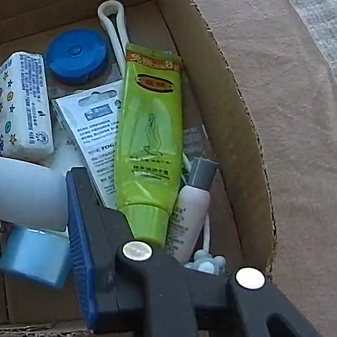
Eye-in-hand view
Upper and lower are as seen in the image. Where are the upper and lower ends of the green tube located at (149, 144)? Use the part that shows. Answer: (153, 43) and (139, 245)
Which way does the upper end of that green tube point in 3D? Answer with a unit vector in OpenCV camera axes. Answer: [0.02, -0.82, 0.58]
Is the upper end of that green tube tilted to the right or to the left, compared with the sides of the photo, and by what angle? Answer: right by 4°
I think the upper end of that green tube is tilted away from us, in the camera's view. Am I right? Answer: yep
